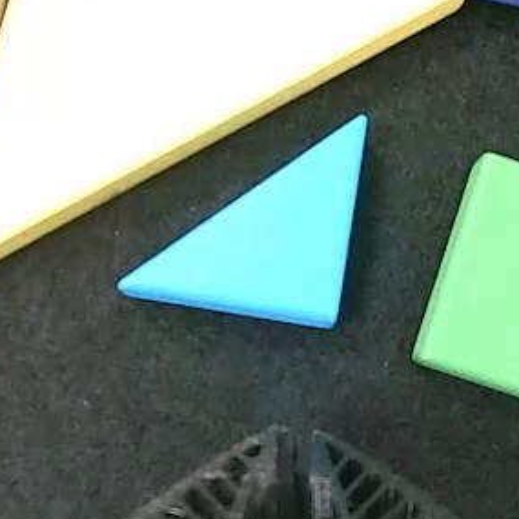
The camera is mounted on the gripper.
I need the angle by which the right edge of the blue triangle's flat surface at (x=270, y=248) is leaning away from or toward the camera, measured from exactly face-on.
2 degrees toward
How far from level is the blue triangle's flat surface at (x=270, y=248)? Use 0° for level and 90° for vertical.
3 degrees
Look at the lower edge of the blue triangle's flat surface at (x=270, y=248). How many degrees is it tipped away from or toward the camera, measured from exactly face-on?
13 degrees toward
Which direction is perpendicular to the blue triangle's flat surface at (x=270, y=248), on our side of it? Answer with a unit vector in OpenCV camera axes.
[-0.05, -0.20, -0.98]
